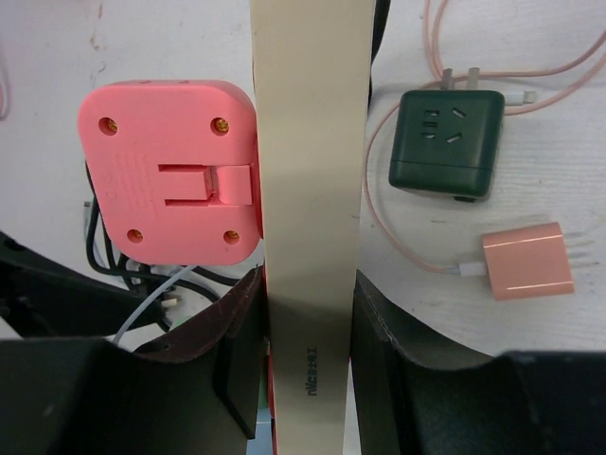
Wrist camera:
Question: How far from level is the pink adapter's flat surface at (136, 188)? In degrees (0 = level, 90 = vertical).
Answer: 36 deg

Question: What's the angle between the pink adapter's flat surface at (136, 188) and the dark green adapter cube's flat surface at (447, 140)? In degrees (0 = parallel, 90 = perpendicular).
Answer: 34 deg

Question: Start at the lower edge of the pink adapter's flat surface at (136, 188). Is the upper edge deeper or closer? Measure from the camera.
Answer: closer

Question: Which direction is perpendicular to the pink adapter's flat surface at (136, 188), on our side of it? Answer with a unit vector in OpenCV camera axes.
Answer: (-0.04, 0.44, -0.90)

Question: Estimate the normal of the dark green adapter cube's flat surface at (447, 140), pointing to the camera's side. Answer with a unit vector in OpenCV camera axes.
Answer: (-0.46, 0.03, -0.89)

